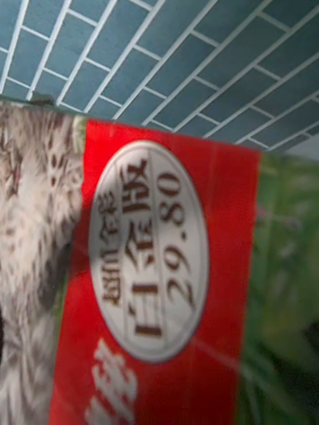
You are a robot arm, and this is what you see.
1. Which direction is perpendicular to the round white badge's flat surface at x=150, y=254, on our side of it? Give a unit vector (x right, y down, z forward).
(-0.63, 0.06, -0.78)
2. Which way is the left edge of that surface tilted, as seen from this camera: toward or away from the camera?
Away from the camera.
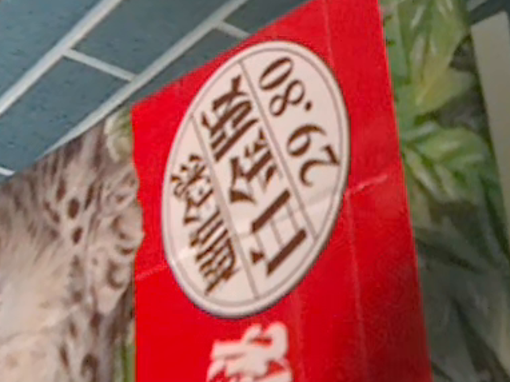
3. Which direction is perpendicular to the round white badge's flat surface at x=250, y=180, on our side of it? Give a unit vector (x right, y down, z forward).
(-0.69, -0.28, -0.67)
